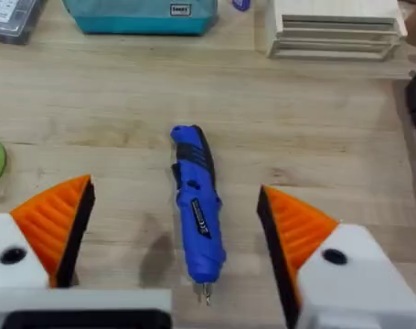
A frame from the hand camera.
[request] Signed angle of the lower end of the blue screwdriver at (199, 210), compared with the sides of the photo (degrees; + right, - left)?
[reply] 7
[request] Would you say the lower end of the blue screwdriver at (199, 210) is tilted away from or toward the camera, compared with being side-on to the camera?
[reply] toward the camera
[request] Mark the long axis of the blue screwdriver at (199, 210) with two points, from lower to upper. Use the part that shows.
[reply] (210, 304) and (188, 124)
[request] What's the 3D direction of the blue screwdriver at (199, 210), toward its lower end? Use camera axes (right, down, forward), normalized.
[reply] x=0.13, y=0.92, z=-0.38
